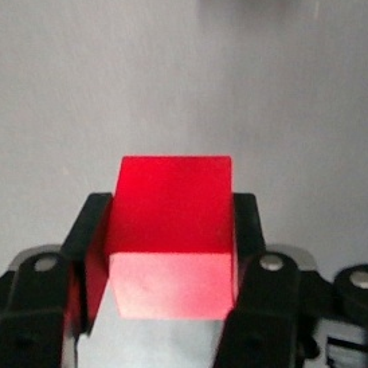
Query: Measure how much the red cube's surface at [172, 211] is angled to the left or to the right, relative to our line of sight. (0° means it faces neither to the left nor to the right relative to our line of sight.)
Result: Left by 4 degrees
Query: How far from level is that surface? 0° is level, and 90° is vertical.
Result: 89 degrees
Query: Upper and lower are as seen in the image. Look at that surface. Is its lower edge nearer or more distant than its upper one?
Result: Nearer
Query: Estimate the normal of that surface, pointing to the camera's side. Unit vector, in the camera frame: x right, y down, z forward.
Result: x=-0.04, y=-0.64, z=-0.77
